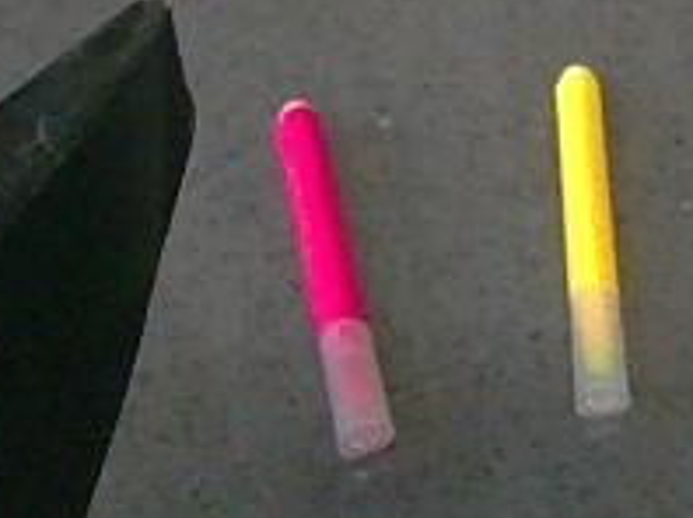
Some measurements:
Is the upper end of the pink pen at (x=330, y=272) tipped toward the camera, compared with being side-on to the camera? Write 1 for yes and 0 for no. 0
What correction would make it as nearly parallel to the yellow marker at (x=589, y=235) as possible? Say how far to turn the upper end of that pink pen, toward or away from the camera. turn it toward the camera by 6 degrees
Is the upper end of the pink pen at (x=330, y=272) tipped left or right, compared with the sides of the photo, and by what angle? left by 12 degrees
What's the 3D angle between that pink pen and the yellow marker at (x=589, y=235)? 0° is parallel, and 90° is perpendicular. 15 degrees
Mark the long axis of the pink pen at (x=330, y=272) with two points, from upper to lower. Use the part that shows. (x=294, y=101) and (x=369, y=454)
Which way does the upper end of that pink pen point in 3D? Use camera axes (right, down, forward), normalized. x=-0.20, y=-0.77, z=0.60
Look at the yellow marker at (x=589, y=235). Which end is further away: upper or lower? upper
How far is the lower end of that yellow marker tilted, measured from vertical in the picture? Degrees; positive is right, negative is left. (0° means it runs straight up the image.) 5
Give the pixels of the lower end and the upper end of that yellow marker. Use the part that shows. (x=604, y=415) and (x=576, y=67)
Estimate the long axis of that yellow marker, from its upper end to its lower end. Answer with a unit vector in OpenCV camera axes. x=-0.03, y=0.86, z=-0.52
